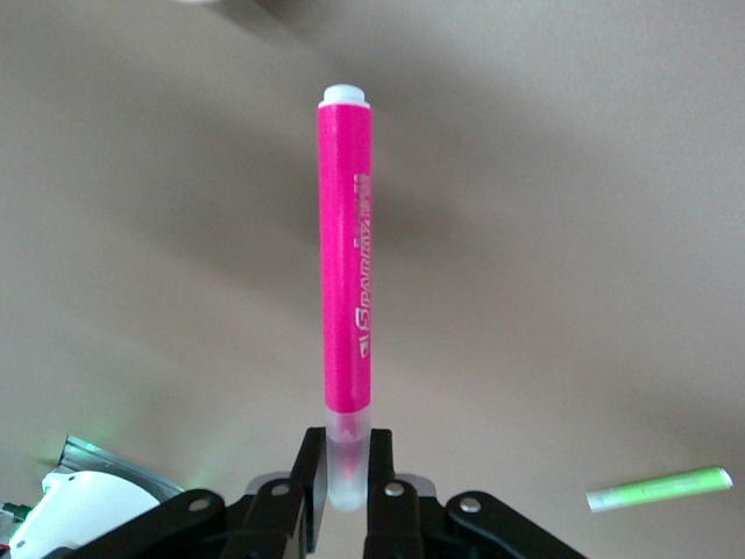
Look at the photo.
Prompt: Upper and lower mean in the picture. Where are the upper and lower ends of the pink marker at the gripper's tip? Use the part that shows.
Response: <342, 85> and <350, 510>

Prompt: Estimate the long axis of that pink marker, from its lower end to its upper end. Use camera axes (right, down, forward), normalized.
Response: x=0.00, y=-0.97, z=-0.25

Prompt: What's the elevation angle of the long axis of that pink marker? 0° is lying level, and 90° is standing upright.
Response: 18 degrees

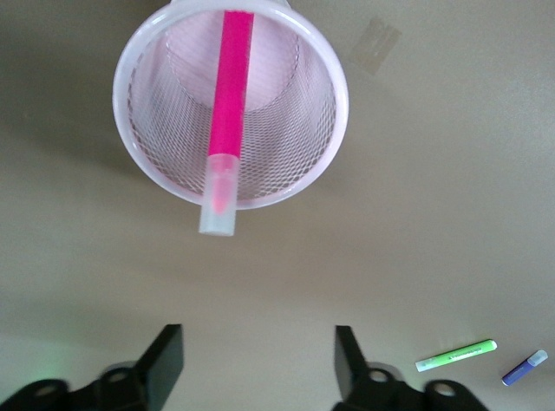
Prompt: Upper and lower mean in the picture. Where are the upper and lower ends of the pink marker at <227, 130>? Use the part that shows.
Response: <240, 11> and <216, 234>

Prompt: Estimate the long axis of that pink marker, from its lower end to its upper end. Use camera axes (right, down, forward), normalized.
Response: x=0.09, y=-0.99, z=0.11

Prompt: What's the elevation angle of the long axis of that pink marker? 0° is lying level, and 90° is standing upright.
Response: 47 degrees

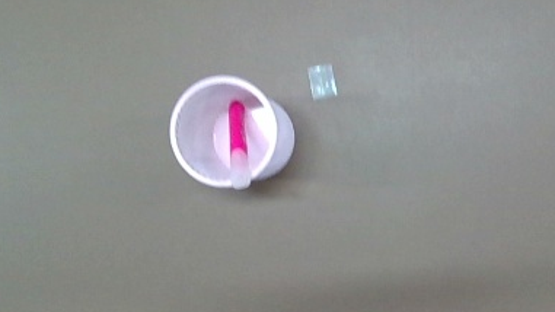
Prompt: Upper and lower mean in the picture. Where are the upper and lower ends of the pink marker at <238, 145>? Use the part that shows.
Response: <235, 101> and <241, 189>

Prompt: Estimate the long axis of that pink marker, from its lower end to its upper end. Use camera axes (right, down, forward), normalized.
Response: x=-0.09, y=-0.61, z=0.79

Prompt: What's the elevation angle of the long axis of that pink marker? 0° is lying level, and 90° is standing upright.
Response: 50 degrees

